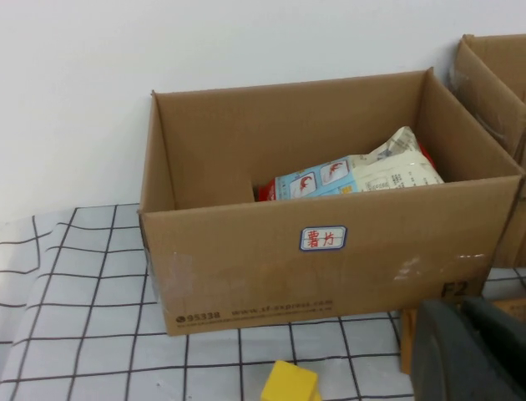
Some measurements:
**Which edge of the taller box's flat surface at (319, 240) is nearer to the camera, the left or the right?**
Left

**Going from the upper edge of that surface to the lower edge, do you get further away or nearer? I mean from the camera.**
Further away

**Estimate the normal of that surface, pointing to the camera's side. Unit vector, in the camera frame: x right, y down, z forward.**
[0.15, 0.63, -0.76]

